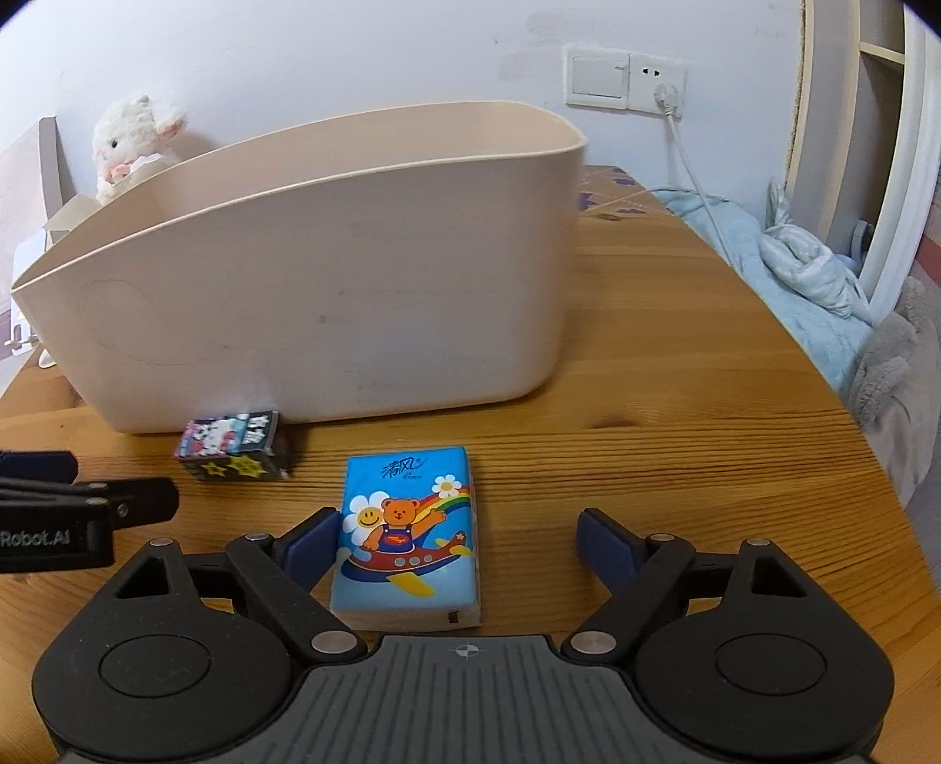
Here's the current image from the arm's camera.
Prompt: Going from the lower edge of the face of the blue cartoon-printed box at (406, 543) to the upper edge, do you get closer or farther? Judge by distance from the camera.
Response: Farther

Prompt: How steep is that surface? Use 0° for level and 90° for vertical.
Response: 1 deg

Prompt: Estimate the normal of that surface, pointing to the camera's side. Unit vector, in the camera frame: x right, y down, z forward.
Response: x=-0.07, y=-0.74, z=-0.67

